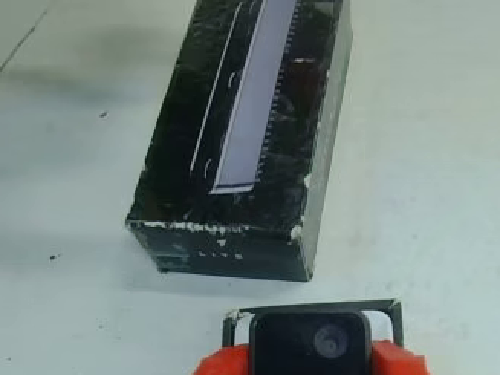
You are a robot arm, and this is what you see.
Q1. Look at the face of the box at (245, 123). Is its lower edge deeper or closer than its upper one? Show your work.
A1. Normal (right, down, forward): [-0.20, -0.65, -0.73]
Result: Closer

